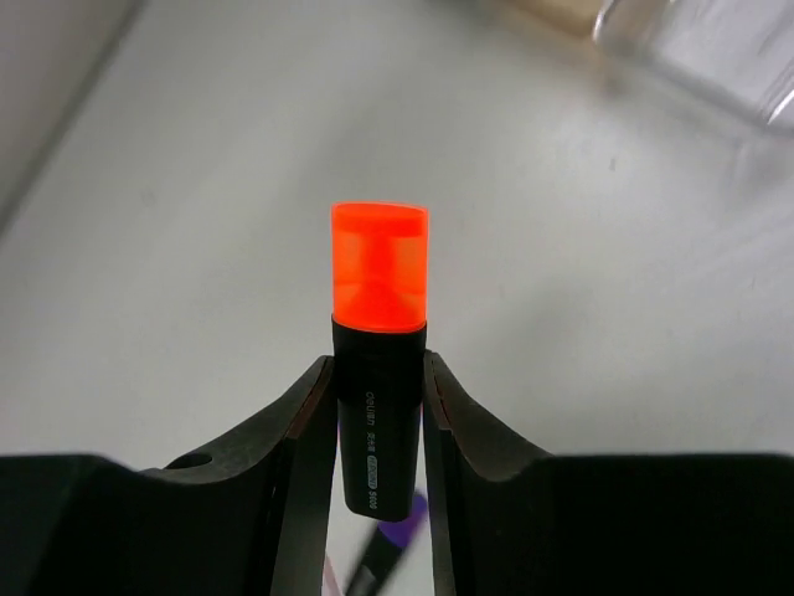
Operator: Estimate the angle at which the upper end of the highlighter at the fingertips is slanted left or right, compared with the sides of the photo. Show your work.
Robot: Ends: upper [377, 202]; lower [381, 521]
Result: Left by 1°
